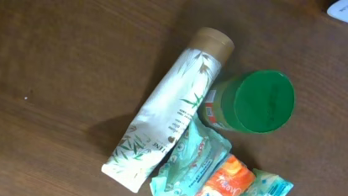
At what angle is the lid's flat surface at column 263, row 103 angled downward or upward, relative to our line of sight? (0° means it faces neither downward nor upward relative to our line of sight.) 0°
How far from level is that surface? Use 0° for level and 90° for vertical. 0°
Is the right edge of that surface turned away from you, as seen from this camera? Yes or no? yes
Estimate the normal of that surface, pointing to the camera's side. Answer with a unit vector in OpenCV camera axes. (0.35, -0.03, -0.94)
